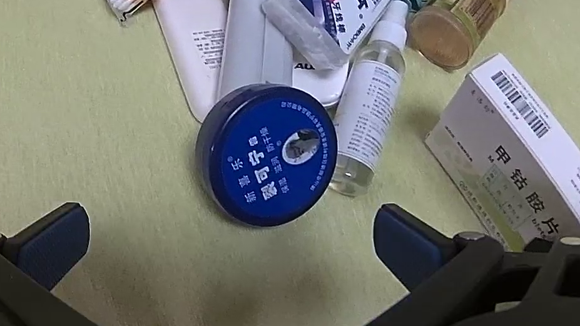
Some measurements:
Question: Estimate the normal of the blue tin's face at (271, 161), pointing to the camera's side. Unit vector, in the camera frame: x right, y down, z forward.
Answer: (0.48, 0.24, -0.85)

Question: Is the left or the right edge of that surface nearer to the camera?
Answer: left

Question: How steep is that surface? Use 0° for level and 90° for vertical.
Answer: 47 deg

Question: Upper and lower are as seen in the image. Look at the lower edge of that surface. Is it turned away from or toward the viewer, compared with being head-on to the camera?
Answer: away

